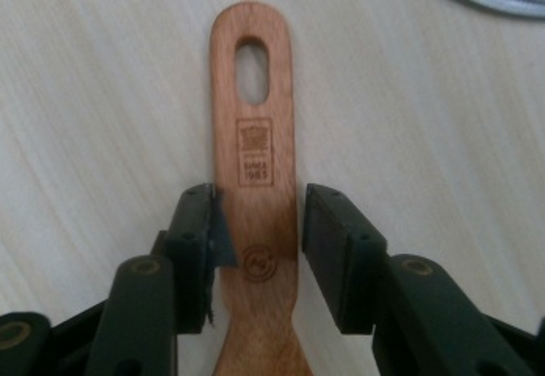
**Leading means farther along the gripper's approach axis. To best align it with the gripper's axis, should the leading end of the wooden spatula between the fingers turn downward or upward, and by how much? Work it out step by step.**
Ends: upper 250,2; lower 262,375
Axis, lower to upper (right, down, forward): (-0.03, -1.00, -0.03)
Fingers: (-0.13, -0.31, 0.94)
Result: Turn it downward by 73°.

